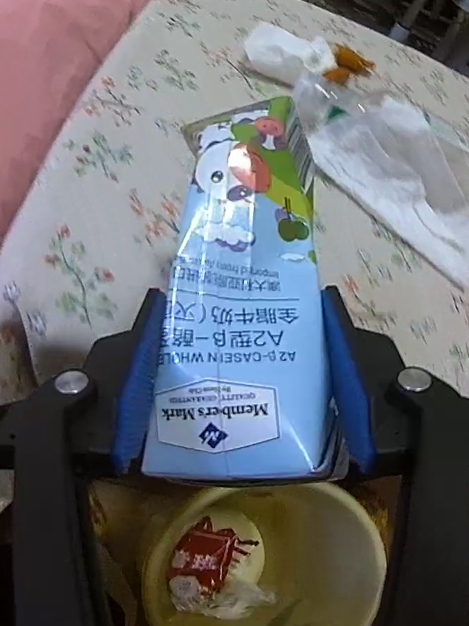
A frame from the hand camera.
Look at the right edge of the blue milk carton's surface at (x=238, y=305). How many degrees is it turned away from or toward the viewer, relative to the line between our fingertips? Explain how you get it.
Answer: Normal (right, down, forward): x=-0.03, y=-0.37, z=-0.93
Line between the fingertips: x=1.00, y=0.01, z=0.00
Result: Toward the viewer by 1°
